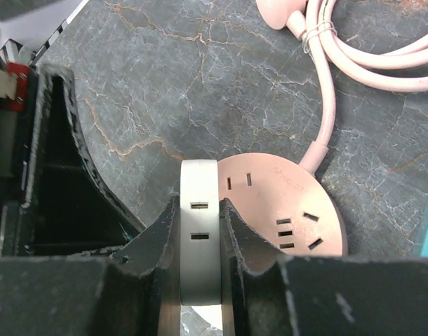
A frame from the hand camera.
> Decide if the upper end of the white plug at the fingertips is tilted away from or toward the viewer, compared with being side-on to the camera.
away
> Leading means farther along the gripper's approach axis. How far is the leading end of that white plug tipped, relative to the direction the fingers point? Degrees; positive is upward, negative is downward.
18
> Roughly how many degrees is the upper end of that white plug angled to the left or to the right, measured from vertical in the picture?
left by 1°
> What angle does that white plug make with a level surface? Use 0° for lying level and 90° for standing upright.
7°
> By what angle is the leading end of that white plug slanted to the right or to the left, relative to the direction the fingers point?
left by 2°
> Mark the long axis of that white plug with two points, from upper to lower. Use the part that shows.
(197, 159) and (201, 305)
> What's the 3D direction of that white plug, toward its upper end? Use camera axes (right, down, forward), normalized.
x=-0.04, y=-0.93, z=0.37
